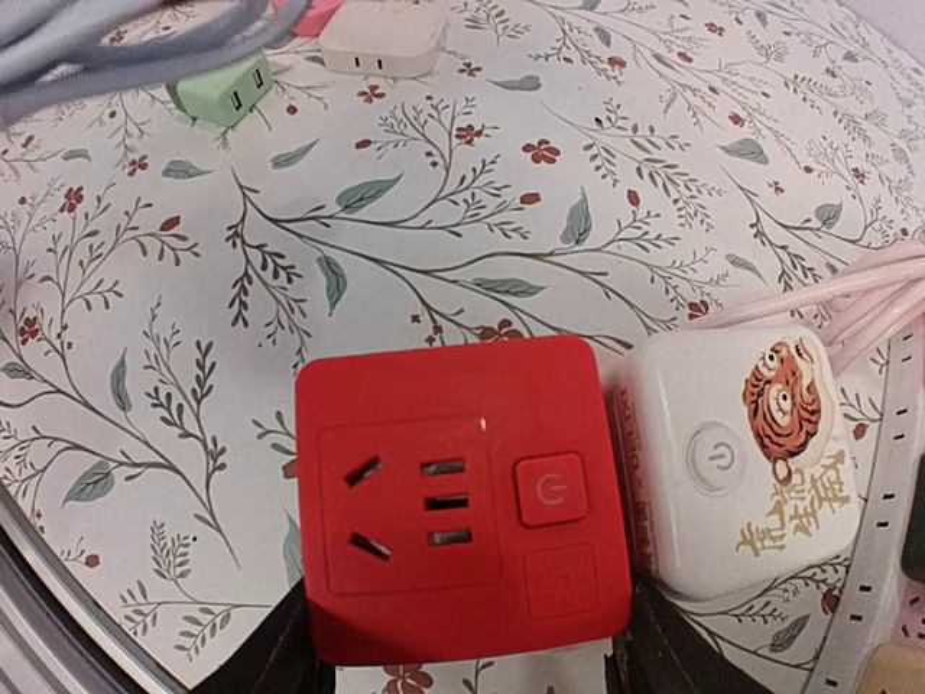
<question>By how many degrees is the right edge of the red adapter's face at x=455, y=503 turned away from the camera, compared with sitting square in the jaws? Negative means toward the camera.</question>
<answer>2</answer>
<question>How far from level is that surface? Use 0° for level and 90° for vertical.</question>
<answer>1 deg</answer>
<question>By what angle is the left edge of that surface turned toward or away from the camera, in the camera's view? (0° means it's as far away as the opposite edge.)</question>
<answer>0 deg</answer>
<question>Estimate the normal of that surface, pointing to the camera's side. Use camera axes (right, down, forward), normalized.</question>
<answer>(0.01, -0.33, -0.94)</answer>
